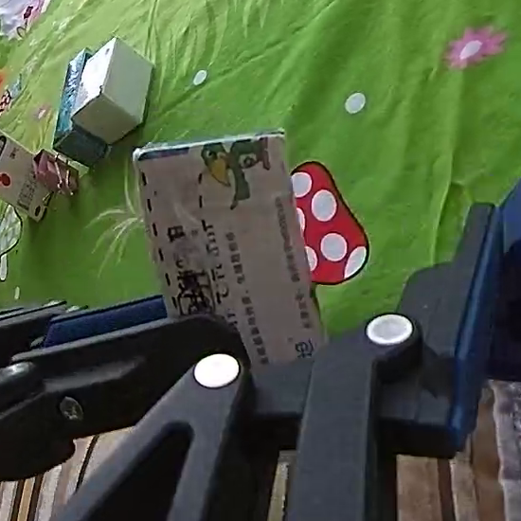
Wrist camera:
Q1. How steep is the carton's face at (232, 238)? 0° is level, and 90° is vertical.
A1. 54°

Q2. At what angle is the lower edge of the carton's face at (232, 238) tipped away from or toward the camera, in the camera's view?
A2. 10° away from the camera

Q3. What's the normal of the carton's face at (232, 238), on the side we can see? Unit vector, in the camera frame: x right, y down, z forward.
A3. [0.04, 0.21, -0.98]

